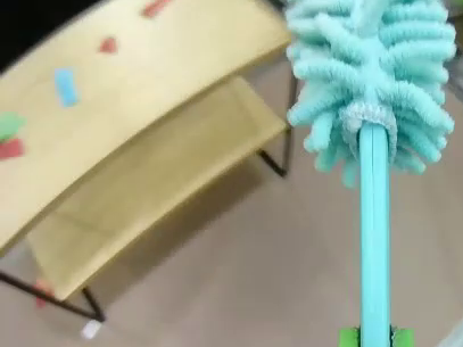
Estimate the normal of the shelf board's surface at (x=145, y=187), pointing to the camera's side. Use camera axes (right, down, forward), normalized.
x=-0.07, y=-0.46, z=-0.89
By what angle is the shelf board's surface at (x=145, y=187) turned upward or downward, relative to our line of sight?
26° up
